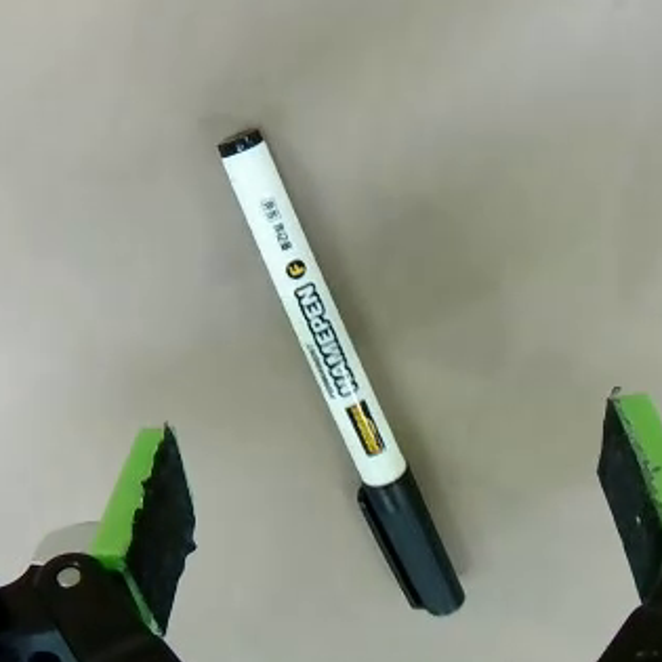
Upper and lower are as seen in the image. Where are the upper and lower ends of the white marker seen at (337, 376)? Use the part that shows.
(238, 133) and (444, 616)
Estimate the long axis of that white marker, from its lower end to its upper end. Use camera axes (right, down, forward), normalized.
x=-0.36, y=-0.87, z=-0.35
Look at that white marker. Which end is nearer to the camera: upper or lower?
the upper end
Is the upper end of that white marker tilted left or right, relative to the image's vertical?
left
